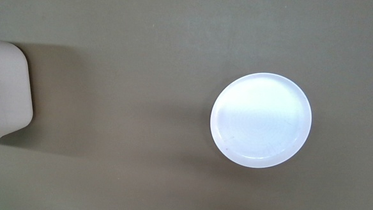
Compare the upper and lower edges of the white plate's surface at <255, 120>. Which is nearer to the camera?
the upper edge
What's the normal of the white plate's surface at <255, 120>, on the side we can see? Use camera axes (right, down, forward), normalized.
(-0.17, 0.14, -0.97)
